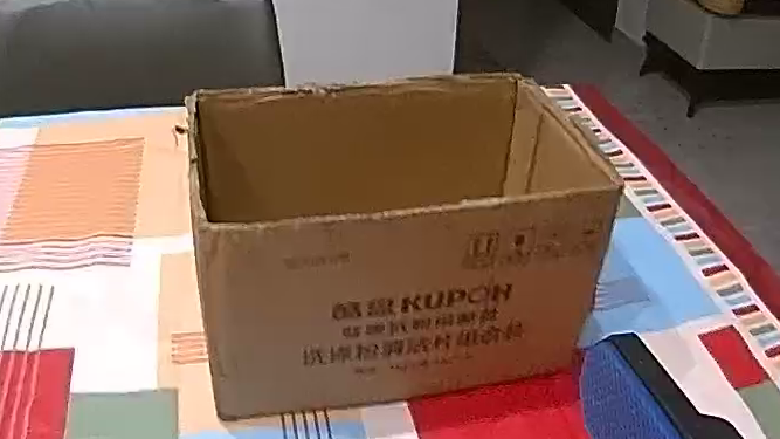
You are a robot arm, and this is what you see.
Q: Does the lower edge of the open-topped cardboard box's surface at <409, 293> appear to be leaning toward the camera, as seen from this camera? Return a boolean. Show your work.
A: Normal (right, down, forward): x=0.23, y=0.60, z=-0.77
Result: false
